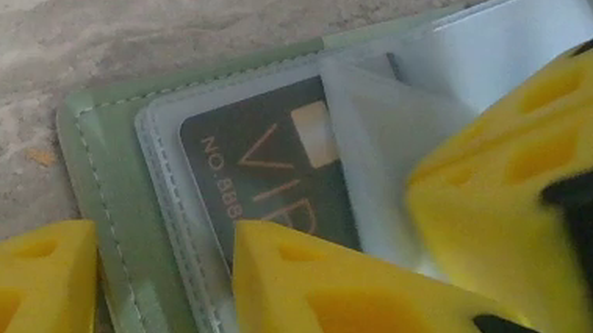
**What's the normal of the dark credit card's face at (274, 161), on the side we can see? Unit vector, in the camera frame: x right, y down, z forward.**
[0.52, -0.17, -0.84]

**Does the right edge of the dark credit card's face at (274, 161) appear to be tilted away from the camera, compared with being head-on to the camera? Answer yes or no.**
yes

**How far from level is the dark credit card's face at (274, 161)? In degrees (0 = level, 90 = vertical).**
3 degrees

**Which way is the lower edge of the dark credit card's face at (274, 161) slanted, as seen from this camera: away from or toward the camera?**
toward the camera

